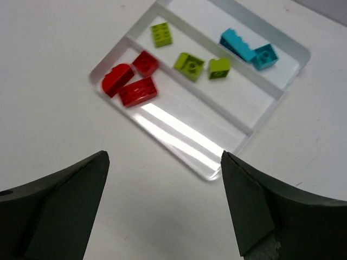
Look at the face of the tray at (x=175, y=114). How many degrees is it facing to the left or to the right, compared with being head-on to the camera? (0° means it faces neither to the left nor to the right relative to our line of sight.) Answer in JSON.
{"direction": "left", "degrees": 2}
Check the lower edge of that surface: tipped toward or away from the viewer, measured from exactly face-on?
Toward
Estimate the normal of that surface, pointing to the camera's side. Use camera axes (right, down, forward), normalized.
(-0.05, -0.16, -0.99)
